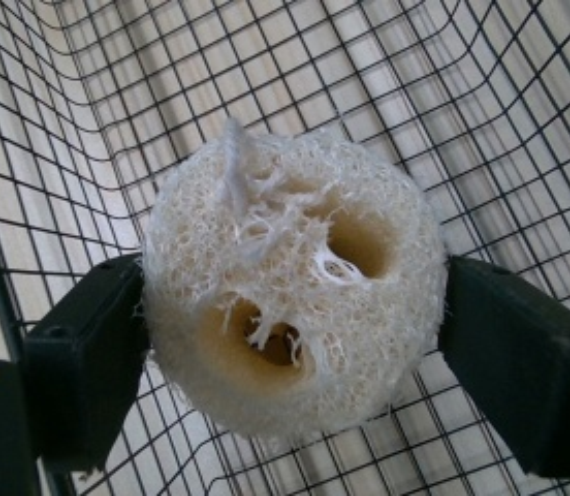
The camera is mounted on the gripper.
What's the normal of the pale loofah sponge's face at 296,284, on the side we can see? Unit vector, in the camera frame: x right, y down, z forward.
[0.02, 0.06, -1.00]

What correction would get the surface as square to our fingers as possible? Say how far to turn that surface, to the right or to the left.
turn it 4 deg right

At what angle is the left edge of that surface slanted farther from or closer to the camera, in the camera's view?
3 deg closer

